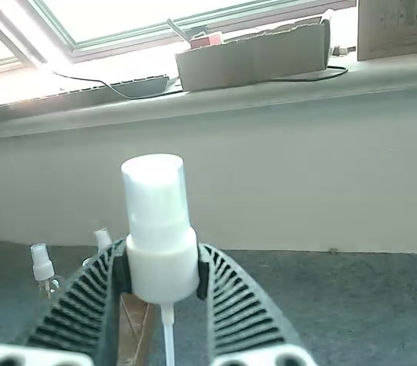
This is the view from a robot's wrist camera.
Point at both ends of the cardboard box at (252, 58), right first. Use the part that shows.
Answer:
(333, 39) and (179, 76)
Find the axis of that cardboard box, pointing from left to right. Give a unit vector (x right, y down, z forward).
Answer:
(0.89, -0.05, -0.44)
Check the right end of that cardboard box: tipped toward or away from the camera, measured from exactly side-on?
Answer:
toward
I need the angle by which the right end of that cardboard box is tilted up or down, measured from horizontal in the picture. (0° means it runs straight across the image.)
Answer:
up by 14°
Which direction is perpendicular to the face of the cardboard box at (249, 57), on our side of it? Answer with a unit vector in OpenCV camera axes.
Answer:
(-0.36, 0.51, -0.78)
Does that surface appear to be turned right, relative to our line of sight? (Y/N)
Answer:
N
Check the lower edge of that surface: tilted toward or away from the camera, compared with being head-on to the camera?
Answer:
away
